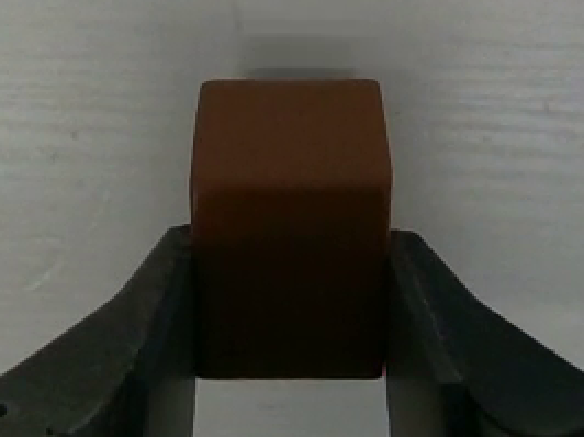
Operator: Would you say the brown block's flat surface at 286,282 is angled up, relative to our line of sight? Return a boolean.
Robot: false
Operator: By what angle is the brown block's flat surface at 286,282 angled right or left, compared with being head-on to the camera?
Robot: left by 1 deg
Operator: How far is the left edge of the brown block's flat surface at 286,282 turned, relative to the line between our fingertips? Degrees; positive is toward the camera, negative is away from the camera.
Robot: 1
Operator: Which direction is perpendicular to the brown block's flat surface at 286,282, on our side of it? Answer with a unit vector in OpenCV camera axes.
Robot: [-0.01, 0.47, -0.88]
